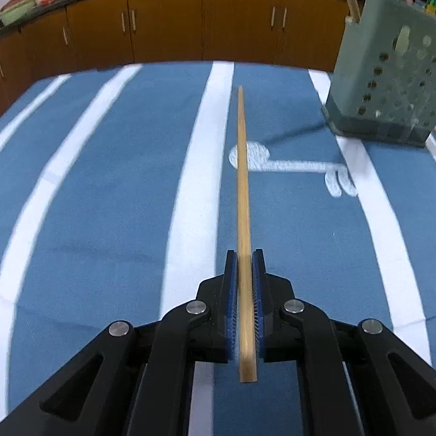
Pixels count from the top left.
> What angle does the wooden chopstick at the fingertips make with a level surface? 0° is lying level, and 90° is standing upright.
6 degrees
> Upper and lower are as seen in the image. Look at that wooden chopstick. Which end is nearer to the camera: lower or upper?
The lower end
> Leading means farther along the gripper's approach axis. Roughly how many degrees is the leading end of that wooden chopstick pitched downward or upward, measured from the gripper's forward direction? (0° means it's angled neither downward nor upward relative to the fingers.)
Upward by 29 degrees
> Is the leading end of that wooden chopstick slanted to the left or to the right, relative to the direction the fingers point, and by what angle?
To the left by 1 degree
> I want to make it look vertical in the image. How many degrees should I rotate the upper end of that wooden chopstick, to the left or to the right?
Turn it to the right by 2 degrees
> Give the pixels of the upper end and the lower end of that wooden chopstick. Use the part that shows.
239,86 and 249,382
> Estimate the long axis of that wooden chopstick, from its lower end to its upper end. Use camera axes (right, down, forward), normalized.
(0.05, -0.77, 0.64)
